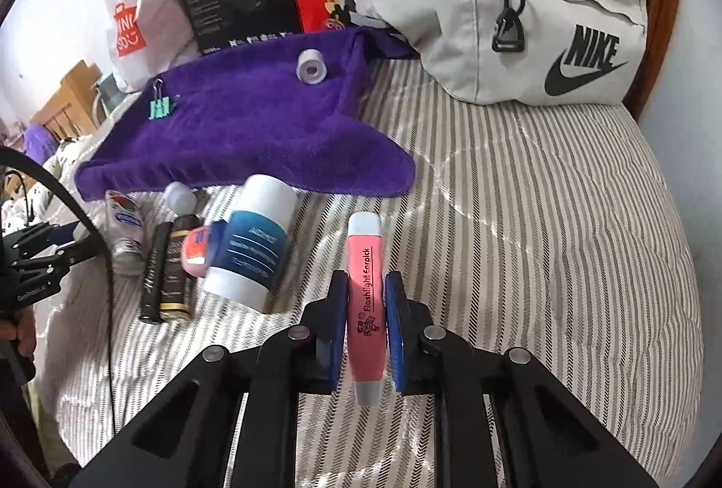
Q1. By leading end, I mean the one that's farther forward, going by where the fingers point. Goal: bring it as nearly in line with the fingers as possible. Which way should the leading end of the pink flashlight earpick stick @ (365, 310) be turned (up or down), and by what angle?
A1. turn it 45° down

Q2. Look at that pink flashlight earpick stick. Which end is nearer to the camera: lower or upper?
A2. lower

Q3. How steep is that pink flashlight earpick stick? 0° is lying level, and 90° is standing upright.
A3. 4°

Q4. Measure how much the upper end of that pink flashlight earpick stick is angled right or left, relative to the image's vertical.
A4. 1° left

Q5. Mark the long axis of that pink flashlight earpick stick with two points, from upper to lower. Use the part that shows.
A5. (363, 212) and (368, 406)

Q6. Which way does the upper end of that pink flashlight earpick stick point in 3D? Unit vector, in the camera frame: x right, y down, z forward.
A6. (-0.02, -0.92, 0.39)

